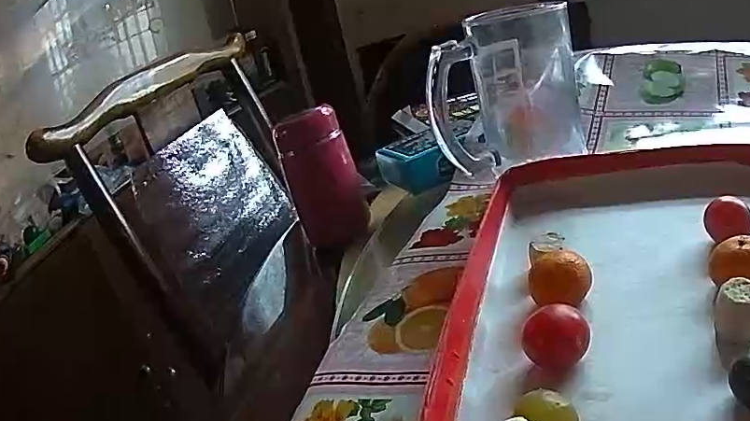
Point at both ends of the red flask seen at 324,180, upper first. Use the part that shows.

304,110 and 346,251

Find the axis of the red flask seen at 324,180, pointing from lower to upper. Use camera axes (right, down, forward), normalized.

x=-0.30, y=-0.93, z=-0.23

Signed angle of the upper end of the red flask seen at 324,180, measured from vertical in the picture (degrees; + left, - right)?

16

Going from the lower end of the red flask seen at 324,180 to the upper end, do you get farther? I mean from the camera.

no

